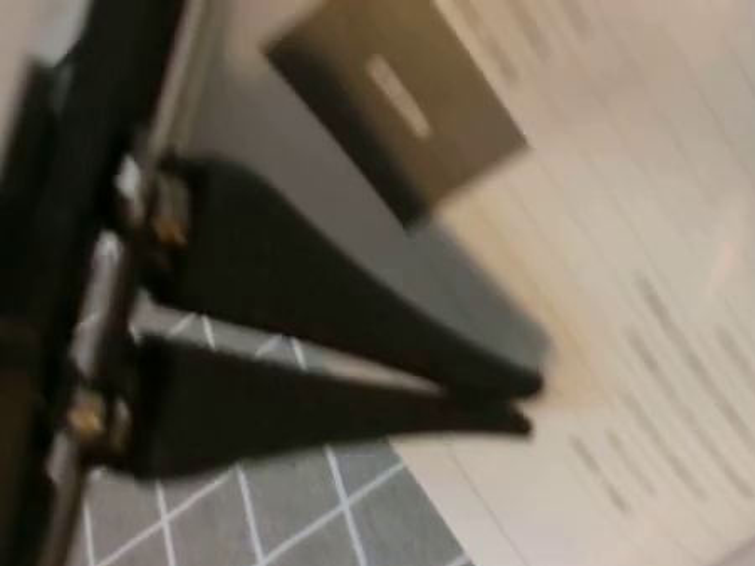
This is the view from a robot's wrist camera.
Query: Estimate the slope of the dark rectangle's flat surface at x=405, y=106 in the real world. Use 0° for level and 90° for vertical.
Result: 65 deg
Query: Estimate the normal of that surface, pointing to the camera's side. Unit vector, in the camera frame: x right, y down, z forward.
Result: x=0.04, y=0.29, z=-0.96
